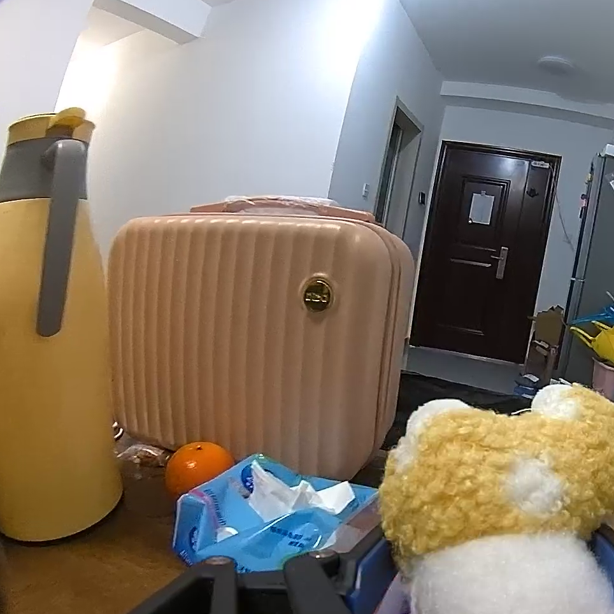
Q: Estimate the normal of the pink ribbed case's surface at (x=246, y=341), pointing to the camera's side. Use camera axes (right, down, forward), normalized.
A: x=-0.41, y=0.09, z=-0.91
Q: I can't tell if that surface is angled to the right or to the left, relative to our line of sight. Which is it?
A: Left
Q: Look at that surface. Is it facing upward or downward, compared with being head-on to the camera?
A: Down
